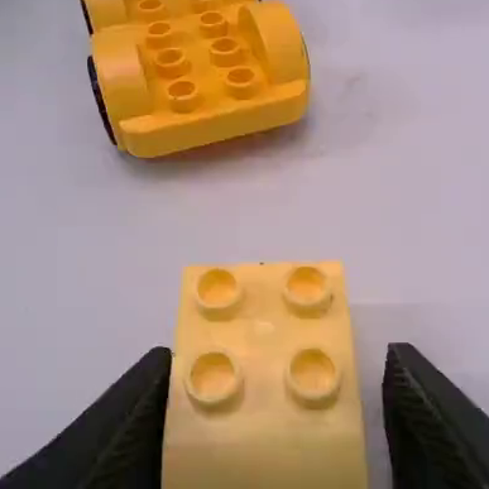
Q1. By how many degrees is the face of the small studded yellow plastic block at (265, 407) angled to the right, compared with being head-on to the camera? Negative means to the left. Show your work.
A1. Normal (right, down, forward): [-0.06, -0.54, -0.84]
Result: -1

